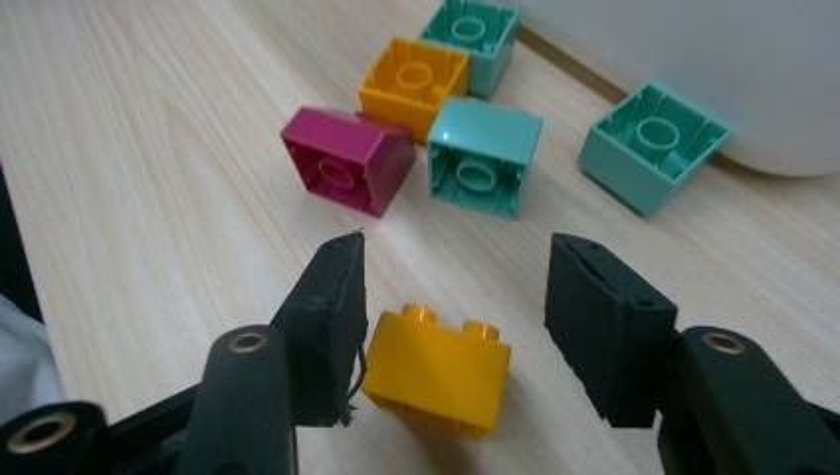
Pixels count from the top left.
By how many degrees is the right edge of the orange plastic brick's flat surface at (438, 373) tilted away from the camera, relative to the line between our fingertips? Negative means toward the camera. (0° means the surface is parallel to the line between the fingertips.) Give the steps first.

Normal (right, down, forward): (-0.03, -0.56, -0.83)
Line between the fingertips: (1.00, 0.01, 0.01)
Result: -3

